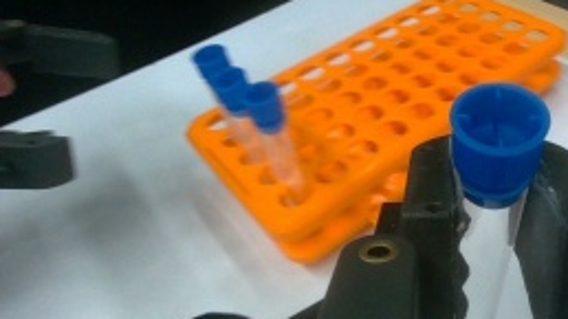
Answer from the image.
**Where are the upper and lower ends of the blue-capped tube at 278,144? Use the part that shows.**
256,83 and 299,203

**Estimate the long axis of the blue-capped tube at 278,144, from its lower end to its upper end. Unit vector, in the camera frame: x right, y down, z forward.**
(-0.22, -0.65, -0.73)

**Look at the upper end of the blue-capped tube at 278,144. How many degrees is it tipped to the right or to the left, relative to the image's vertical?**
to the left by 20 degrees

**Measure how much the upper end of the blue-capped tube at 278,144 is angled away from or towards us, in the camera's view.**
towards us by 46 degrees

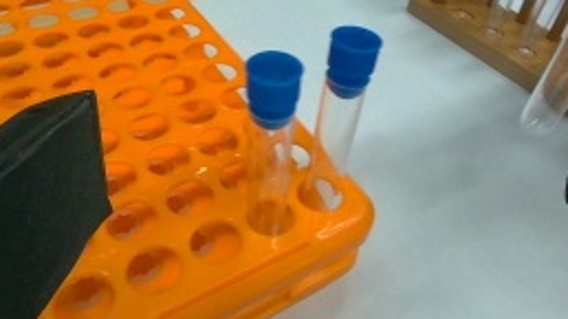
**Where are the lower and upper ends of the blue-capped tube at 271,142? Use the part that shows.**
267,236 and 275,51

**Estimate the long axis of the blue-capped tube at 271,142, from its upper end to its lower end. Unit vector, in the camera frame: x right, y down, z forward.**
(-0.04, 0.65, 0.76)

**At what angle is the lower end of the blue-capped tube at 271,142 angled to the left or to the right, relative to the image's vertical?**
to the left by 2 degrees

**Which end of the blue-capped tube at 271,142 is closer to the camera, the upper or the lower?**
the upper end

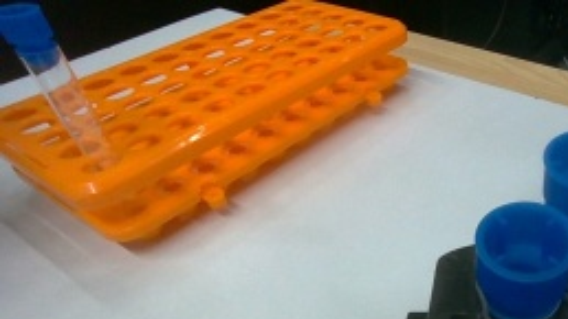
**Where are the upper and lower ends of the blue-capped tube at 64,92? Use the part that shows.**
15,4 and 103,167

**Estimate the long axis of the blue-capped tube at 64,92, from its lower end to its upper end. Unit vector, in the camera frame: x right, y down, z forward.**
(-0.10, -0.80, -0.59)

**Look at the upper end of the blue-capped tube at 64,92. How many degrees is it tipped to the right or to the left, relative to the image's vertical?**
to the left by 28 degrees

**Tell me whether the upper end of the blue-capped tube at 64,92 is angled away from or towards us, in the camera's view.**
towards us

